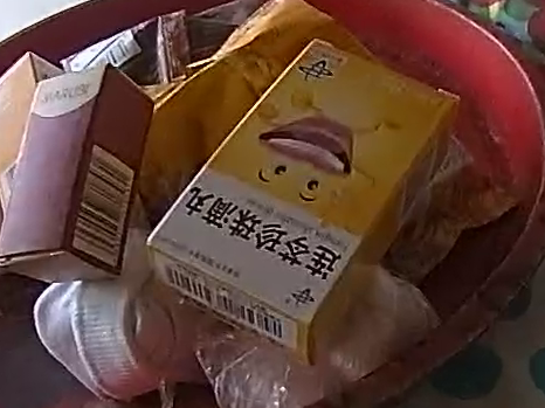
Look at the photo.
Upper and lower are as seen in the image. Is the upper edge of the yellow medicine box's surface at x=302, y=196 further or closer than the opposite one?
further
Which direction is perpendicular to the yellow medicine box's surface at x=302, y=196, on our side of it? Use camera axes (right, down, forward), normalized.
[-0.07, -0.54, -0.84]
